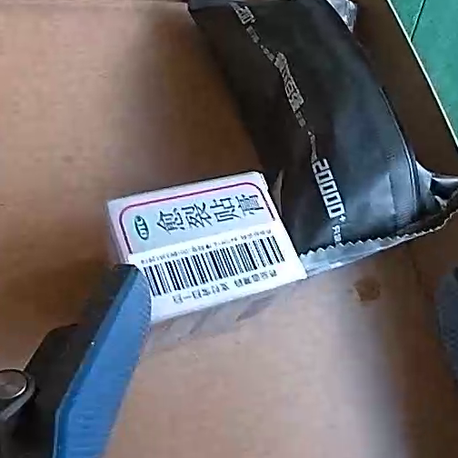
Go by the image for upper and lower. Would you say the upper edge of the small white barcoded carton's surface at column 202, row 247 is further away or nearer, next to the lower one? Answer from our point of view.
Further away.
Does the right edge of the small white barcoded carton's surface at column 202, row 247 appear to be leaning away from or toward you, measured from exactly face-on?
Away.
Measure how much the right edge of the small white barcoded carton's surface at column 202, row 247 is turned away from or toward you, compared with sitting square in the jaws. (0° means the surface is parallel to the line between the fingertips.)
19 degrees away.
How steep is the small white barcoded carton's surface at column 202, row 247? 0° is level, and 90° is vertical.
1 degree.
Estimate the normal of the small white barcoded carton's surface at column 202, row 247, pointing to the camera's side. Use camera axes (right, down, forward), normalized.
(0.24, -0.44, -0.87)
